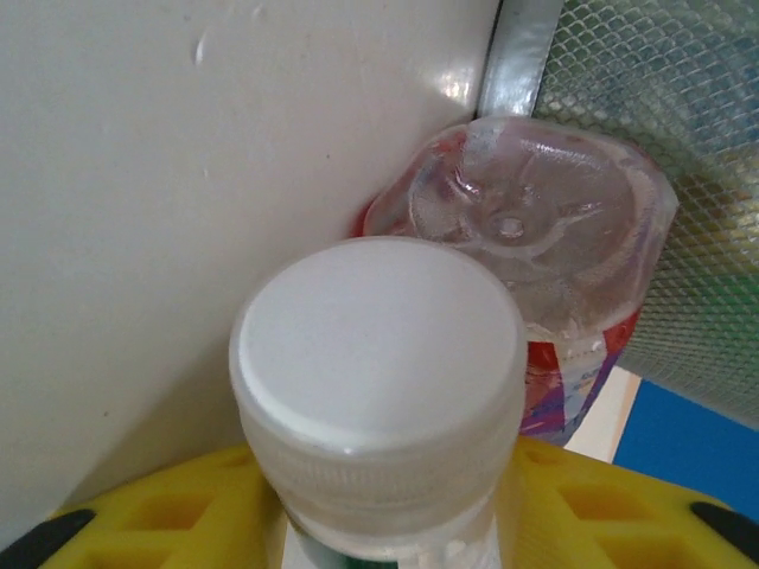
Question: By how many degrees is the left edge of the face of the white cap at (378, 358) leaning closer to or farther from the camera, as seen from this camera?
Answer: Farther from the camera by 1 degree

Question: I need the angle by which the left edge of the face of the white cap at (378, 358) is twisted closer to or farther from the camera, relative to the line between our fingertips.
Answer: Closer to the camera by 1 degree

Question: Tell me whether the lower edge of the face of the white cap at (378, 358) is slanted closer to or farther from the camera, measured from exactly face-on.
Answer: Closer to the camera

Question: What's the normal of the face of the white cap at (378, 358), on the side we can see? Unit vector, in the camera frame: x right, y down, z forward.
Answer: x=-0.01, y=-0.67, z=-0.74

